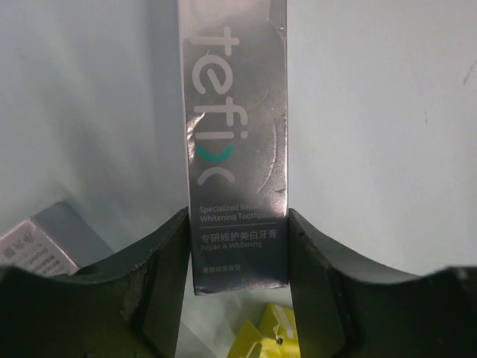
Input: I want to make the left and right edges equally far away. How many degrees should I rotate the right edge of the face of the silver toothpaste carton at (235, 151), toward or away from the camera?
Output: turn it 4° toward the camera
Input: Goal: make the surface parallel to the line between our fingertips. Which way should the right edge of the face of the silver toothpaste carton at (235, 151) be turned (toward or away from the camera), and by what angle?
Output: turn it 6° toward the camera
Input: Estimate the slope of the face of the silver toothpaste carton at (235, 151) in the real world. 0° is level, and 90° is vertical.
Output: 8°
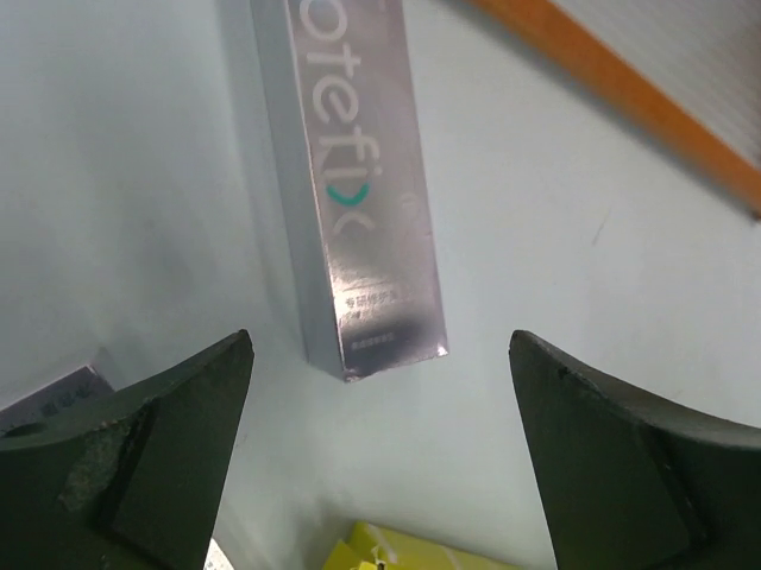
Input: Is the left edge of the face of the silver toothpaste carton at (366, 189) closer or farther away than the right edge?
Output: closer
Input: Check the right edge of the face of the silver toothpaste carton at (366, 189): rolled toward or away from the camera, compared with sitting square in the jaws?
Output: away
